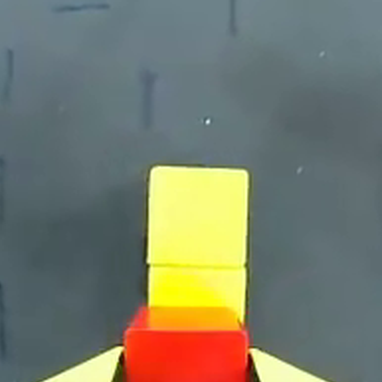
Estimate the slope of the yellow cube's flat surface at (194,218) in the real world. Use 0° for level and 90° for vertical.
0°
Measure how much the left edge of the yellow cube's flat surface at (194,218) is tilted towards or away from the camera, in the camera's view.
away from the camera by 1°
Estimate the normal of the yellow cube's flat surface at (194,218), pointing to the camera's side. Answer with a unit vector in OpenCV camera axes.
(-0.02, -0.04, -1.00)
